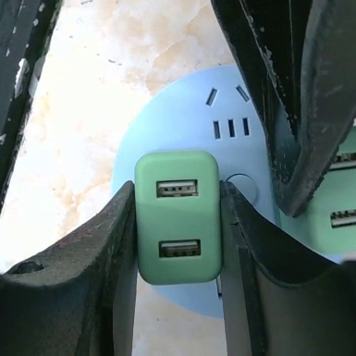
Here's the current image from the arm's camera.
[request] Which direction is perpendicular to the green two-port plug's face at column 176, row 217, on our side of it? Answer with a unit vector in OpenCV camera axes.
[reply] x=0.04, y=0.08, z=-1.00
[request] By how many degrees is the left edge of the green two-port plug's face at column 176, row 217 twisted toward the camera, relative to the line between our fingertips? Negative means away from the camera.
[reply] 4
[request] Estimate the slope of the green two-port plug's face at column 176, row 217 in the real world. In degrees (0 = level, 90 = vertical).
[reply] 4 degrees
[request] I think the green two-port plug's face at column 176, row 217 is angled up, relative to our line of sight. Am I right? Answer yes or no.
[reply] No
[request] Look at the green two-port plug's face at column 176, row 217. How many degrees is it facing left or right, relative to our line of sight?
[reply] Right by 2 degrees
